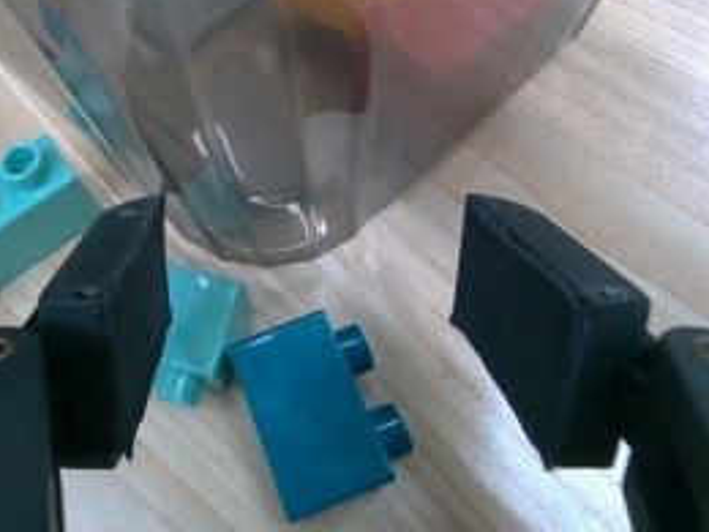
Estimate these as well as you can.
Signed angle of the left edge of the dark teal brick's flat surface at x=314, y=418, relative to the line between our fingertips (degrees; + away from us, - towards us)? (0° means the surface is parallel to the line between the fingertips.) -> 6
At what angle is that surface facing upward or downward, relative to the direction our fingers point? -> 42° upward.
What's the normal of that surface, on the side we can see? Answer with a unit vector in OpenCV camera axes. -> x=0.04, y=-0.31, z=-0.95
